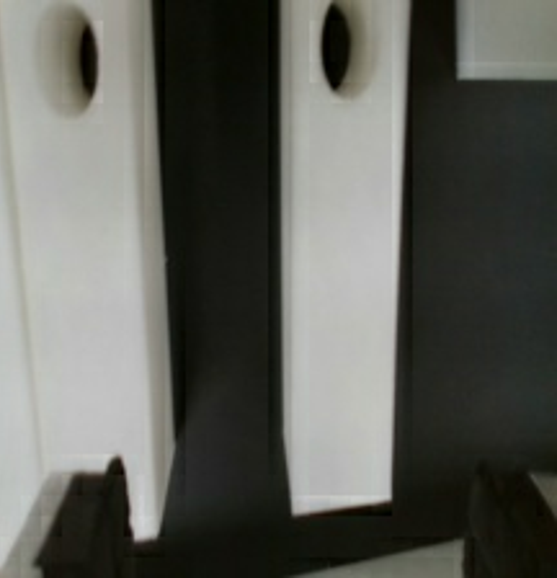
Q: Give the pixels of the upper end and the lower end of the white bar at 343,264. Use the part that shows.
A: 352,0 and 335,520
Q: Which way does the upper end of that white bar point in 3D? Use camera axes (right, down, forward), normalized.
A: x=0.02, y=-0.97, z=-0.23
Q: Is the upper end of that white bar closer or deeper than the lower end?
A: Closer
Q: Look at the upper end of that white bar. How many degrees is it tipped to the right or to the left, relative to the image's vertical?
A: 2° right
